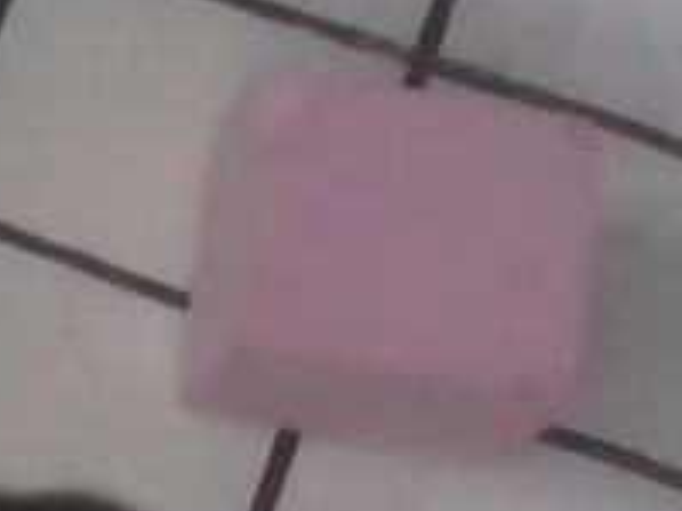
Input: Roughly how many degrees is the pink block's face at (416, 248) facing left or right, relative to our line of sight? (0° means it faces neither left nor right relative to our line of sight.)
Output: 13 degrees right
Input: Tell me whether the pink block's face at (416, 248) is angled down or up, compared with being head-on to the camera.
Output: Up
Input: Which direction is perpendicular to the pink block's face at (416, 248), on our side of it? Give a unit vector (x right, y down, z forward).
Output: x=0.21, y=-0.25, z=-0.95
